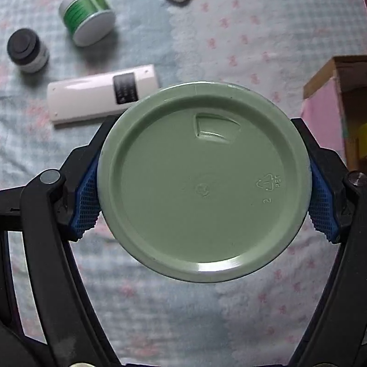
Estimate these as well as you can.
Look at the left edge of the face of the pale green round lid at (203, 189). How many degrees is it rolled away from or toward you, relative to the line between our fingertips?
1° toward me
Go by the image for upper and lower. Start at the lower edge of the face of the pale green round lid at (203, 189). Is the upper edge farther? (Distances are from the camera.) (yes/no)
no
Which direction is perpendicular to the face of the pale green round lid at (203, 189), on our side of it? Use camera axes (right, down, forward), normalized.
[-0.04, 0.14, -0.99]
